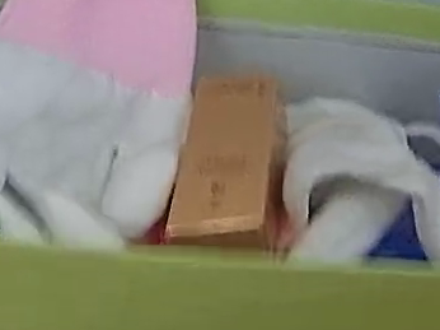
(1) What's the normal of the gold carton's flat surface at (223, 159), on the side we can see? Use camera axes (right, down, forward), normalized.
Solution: [-0.19, -0.74, -0.64]
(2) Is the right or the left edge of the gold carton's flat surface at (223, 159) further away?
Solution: the left edge
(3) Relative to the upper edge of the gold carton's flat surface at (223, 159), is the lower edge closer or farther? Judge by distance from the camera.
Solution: closer
